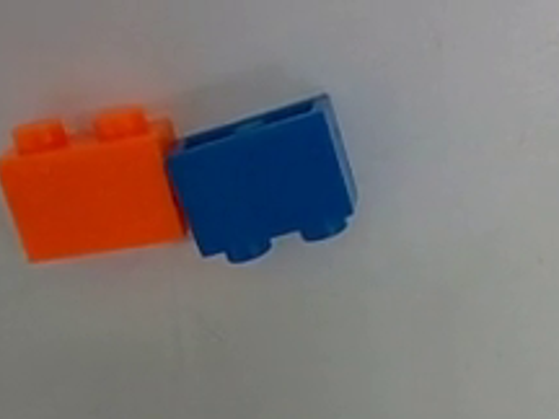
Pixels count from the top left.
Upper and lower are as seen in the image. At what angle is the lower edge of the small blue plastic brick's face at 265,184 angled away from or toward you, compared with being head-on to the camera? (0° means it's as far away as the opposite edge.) 16 degrees away
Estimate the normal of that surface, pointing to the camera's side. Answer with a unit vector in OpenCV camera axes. [-0.08, 0.30, -0.95]
